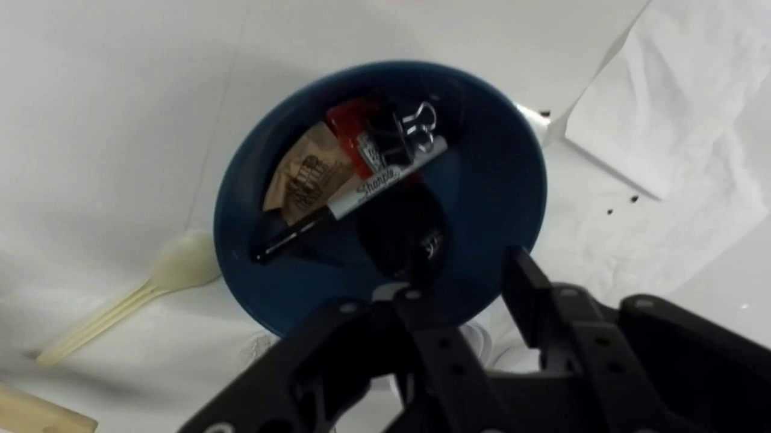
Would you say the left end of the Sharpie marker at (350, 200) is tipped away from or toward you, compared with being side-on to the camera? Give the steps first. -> Ends: left (251, 259); right (447, 143)
Axis, right to left (right, down, forward): [-0.82, 0.51, -0.27]
Result: Toward.
